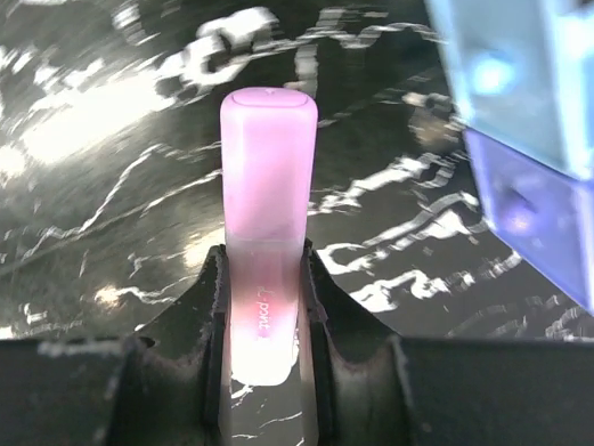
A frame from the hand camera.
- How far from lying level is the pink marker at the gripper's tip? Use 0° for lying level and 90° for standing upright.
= 6 degrees
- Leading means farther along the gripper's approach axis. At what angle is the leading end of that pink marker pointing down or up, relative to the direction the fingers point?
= Up by 71 degrees
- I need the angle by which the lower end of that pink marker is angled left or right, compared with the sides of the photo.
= Left by 1 degree
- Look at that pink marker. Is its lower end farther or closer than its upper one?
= Farther
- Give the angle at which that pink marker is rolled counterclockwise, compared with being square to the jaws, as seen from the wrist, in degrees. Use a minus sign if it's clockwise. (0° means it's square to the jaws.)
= -2
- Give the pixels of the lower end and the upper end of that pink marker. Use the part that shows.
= (x=262, y=385) and (x=270, y=88)
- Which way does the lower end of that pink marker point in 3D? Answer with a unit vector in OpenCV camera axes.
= [-0.06, 0.84, 0.55]
